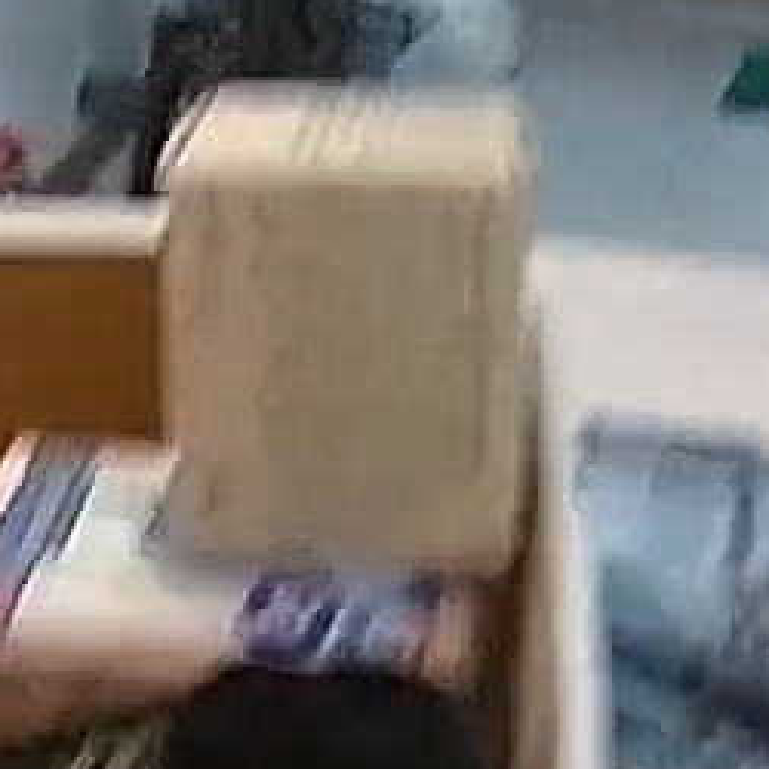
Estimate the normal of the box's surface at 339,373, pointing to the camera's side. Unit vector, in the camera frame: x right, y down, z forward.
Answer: [-0.06, 0.33, -0.94]
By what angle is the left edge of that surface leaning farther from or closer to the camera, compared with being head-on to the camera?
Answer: farther by 5 deg
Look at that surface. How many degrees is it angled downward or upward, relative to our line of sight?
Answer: down by 19 deg
